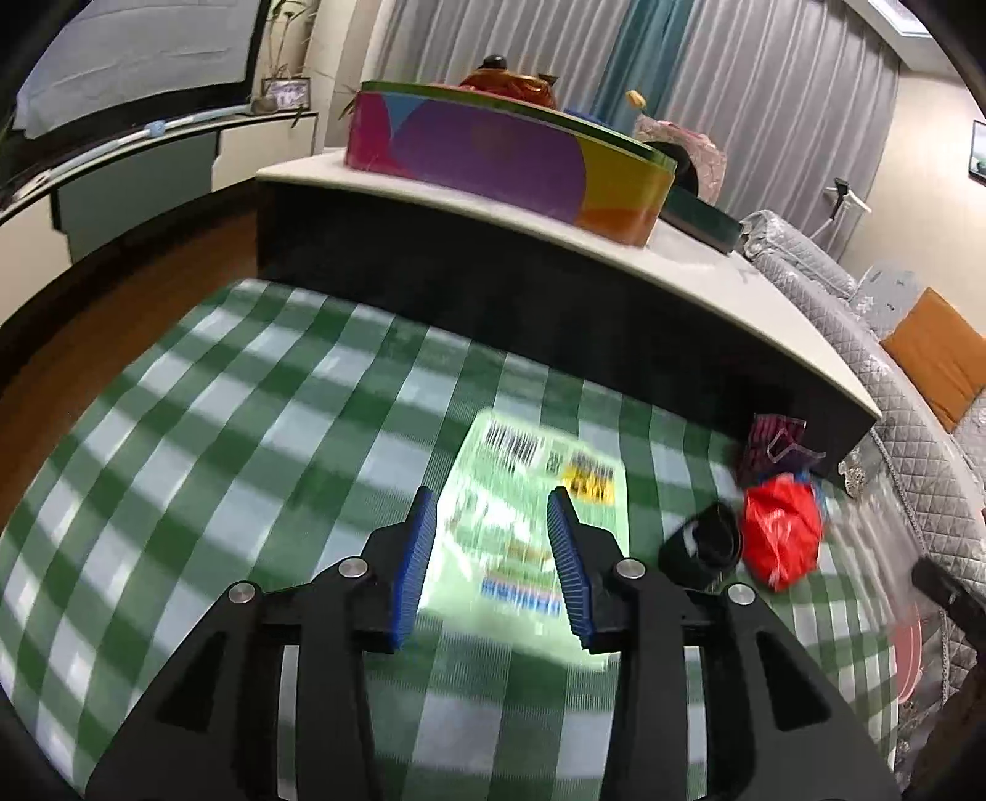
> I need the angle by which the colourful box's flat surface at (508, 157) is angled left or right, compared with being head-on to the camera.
Left by 10°.
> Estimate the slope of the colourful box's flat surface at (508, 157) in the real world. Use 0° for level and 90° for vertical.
89°.
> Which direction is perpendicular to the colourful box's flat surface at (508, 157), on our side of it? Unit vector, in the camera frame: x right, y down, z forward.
x=-0.21, y=0.62, z=-0.76
